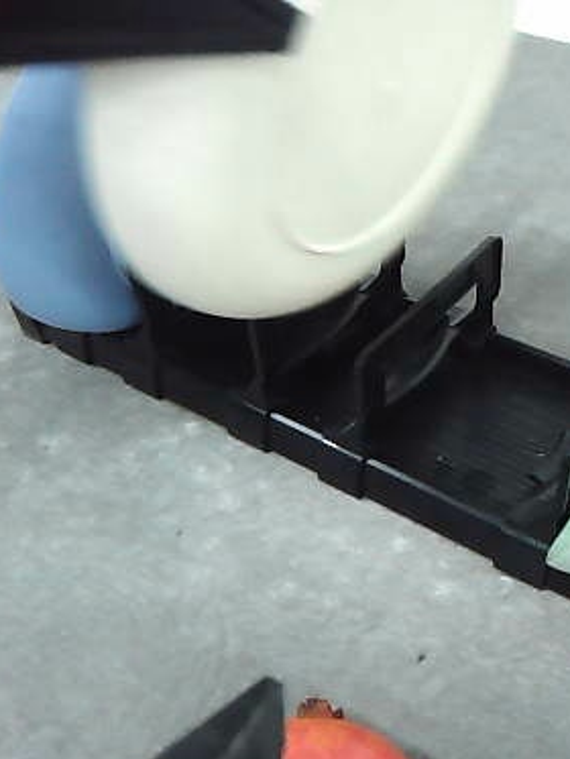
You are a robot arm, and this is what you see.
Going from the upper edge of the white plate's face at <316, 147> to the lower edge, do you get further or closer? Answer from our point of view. Further.
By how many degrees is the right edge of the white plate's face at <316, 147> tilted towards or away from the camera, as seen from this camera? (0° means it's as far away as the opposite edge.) Away by 34 deg.
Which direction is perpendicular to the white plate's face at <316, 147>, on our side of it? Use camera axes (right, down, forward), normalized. (0.50, 0.51, -0.70)
